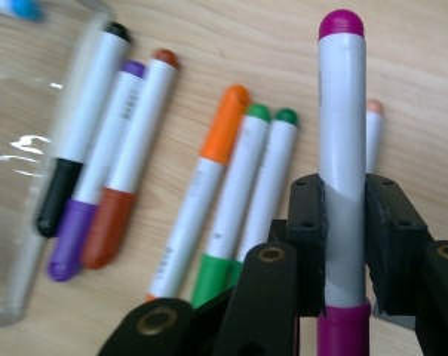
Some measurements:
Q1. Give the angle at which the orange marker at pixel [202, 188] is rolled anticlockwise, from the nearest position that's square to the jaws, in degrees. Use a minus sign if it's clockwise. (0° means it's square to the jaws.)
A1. -21

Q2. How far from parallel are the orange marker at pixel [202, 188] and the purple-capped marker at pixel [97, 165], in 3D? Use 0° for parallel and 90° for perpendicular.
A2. 4°

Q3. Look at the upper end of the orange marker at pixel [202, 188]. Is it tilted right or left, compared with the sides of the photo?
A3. right

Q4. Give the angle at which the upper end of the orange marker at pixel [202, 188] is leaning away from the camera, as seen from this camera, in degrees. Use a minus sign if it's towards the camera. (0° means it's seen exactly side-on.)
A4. -3

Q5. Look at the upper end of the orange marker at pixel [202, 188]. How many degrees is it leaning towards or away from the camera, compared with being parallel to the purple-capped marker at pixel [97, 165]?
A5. towards by 3°

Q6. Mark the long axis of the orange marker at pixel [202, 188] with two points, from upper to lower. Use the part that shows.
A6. [241, 86] and [159, 301]

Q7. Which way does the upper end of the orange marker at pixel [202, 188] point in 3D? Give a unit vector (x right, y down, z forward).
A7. (0.34, -0.94, 0.00)

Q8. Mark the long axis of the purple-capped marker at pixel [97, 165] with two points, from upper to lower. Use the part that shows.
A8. [135, 61] and [56, 281]

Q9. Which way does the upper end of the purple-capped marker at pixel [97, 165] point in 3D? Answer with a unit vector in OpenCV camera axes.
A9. (0.29, -0.96, 0.04)

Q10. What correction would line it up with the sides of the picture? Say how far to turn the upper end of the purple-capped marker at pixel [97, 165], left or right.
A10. turn it left by 20°

